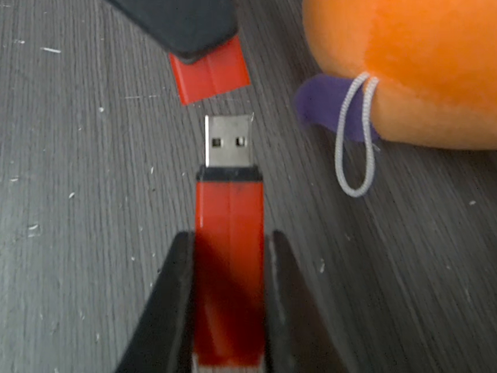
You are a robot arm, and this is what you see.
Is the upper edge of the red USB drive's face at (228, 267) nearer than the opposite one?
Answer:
Yes.
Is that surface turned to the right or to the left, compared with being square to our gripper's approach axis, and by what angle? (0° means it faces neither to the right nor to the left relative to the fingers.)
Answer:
0 deg.
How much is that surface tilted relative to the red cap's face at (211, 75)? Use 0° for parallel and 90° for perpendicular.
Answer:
23 deg.
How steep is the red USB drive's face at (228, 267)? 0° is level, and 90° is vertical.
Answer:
19 deg.
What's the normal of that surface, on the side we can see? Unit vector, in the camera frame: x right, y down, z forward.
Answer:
[0.03, 0.10, -0.99]
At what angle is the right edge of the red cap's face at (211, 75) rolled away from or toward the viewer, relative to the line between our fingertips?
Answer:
8 deg away from the viewer.
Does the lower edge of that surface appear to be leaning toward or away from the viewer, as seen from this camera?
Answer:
Away from the viewer.
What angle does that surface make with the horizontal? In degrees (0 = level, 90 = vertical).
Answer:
41 deg.
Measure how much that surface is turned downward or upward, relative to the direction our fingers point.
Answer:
20 deg upward.
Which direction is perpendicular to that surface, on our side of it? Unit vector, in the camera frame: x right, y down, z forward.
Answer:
[0.17, 0.45, -0.88]
